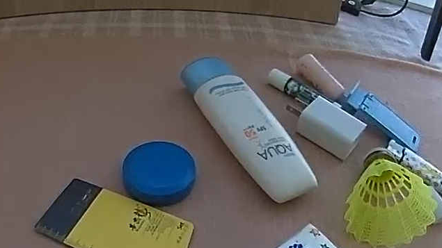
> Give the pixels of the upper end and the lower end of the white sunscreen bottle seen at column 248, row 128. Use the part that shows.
column 193, row 60 and column 300, row 198
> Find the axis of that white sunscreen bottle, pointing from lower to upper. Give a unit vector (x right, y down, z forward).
[-0.49, -0.67, 0.56]
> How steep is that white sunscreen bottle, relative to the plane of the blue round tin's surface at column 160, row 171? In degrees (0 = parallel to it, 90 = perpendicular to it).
2°
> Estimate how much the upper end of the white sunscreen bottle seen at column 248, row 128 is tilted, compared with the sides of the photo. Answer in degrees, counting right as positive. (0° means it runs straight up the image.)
-38
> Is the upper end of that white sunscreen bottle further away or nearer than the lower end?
Further away
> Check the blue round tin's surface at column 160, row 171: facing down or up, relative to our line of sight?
Up
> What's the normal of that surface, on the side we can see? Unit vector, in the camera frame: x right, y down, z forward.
[0.13, -0.72, -0.68]
